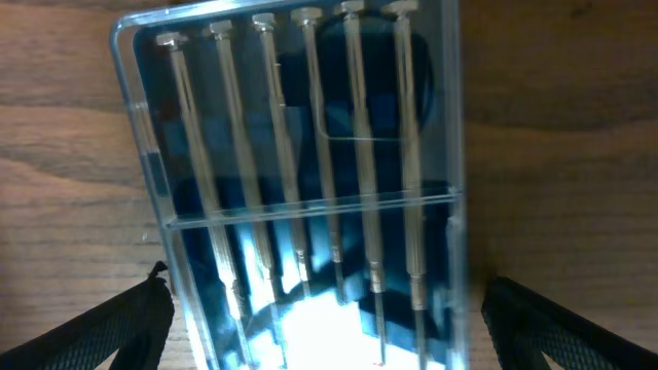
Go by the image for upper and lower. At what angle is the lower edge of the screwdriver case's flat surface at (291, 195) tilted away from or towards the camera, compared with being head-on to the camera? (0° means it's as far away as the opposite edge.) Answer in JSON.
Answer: {"direction": "away", "degrees": 16}
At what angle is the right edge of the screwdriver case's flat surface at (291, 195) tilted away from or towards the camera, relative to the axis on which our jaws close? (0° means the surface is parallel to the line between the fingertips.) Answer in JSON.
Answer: {"direction": "towards", "degrees": 2}
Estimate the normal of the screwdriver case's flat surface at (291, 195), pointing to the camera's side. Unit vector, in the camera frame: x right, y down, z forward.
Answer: [-0.04, 0.24, -0.97]
